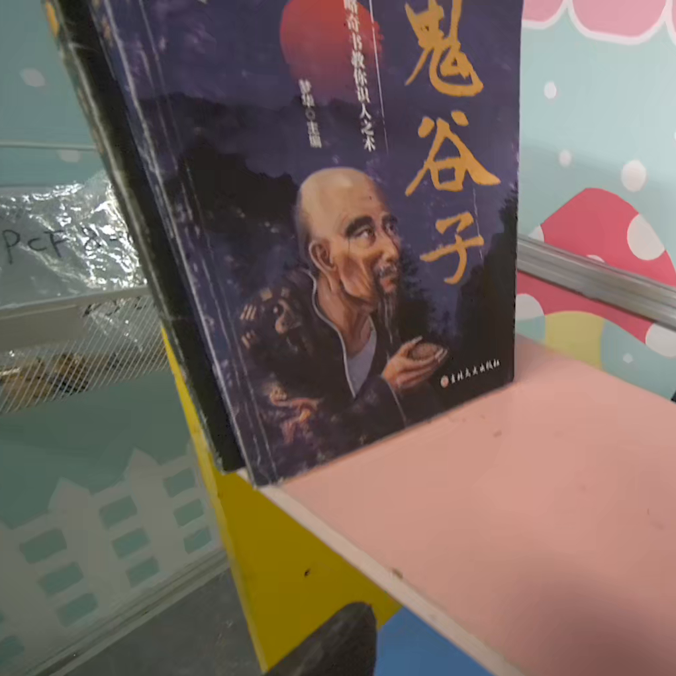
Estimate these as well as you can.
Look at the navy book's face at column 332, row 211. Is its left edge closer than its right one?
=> yes
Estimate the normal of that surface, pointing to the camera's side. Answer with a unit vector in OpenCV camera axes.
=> (0.31, 0.22, -0.92)
